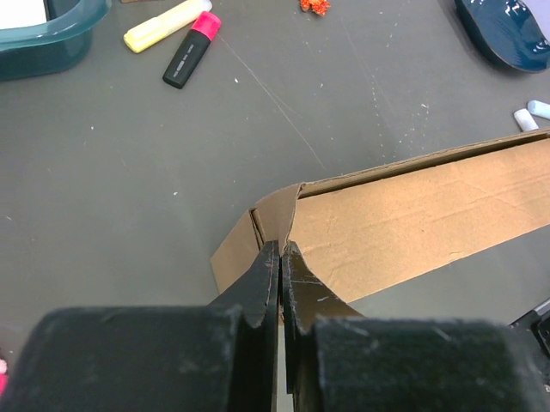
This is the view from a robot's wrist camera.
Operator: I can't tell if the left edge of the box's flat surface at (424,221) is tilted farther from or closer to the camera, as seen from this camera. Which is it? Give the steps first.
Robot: Normal (right, down, forward): [0.27, -0.30, -0.92]
Result: closer to the camera
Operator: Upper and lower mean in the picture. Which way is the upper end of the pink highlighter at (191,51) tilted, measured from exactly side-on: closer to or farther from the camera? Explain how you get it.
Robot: Ends: upper (213,14); lower (170,85)
Axis, lower to upper (right, down, forward): [0.36, -0.88, 0.31]
Result: farther from the camera
